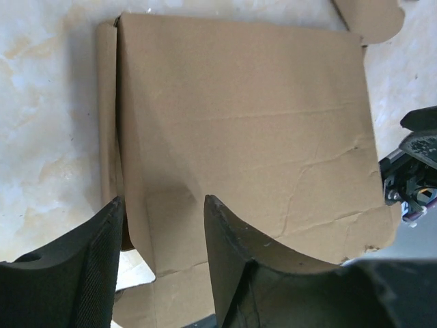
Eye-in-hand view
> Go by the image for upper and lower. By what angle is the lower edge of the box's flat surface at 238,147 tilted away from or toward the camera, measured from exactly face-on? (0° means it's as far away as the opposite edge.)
Toward the camera by 6°
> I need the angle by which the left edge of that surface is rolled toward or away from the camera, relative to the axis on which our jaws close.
Toward the camera by 24°
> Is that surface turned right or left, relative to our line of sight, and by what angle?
Right by 38°
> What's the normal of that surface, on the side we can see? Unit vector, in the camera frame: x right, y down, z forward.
(0.56, -0.03, -0.83)
